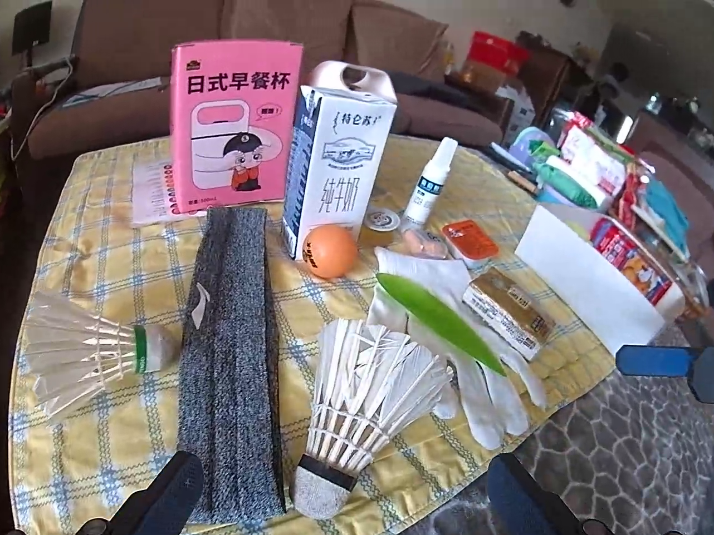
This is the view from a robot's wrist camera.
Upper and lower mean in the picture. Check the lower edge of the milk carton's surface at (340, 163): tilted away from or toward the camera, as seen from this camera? away from the camera
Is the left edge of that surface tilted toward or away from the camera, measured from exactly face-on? toward the camera
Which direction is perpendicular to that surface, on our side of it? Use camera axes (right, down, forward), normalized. (0.44, 0.62, -0.65)
